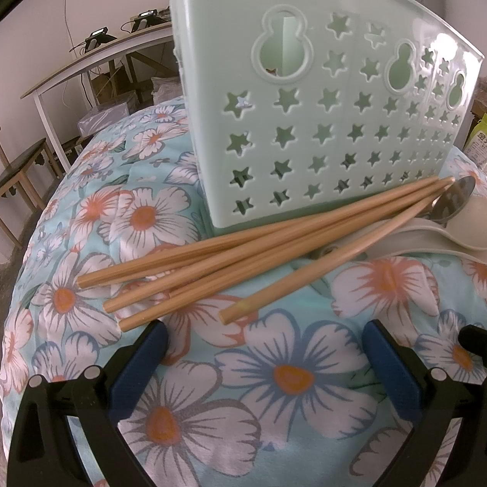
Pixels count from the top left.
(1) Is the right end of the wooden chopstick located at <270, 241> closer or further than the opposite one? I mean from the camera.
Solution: further
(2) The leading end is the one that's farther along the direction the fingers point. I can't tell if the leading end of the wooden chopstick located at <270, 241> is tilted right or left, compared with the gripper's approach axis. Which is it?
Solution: right
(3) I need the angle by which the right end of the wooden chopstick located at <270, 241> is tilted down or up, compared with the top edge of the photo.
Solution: up by 21 deg
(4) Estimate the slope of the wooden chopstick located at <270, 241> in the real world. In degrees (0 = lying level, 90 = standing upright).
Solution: 4 deg
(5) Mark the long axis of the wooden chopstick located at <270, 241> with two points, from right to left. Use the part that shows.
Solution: <437, 178> and <104, 309>
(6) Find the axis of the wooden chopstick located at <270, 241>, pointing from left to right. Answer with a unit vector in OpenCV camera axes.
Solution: x=0.92, y=-0.36, z=0.14
